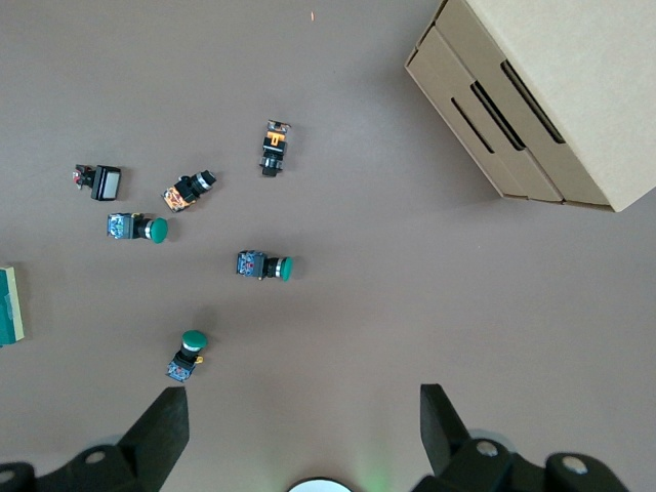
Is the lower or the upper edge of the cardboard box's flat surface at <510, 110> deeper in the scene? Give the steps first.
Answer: Normal (right, down, forward): [-0.77, 0.62, 0.13]
Result: the lower edge
